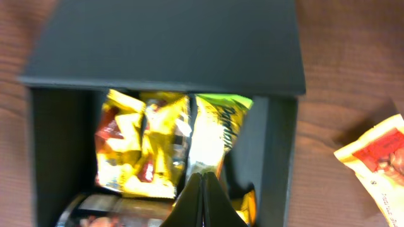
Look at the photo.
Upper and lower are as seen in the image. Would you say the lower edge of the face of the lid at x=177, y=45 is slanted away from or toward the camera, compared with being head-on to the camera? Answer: Toward.
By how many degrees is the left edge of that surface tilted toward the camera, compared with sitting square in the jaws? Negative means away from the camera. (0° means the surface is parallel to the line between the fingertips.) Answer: -2
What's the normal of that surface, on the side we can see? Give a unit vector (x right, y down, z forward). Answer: x=-0.04, y=-0.35, z=-0.94
